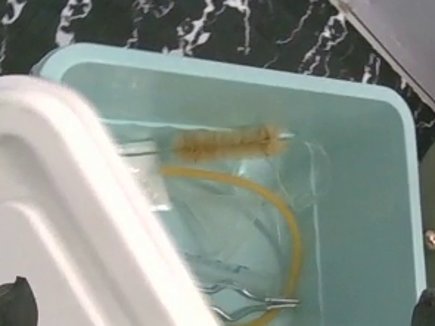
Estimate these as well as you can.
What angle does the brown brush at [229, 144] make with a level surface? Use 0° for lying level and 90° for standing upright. 20°.
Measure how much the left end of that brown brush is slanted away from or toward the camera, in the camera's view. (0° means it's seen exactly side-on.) 13° toward the camera.
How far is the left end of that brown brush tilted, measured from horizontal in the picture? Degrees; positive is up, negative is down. -4
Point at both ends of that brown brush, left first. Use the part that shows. [172, 149] and [285, 140]
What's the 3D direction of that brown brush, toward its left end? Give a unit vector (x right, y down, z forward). (-0.98, 0.08, -0.20)
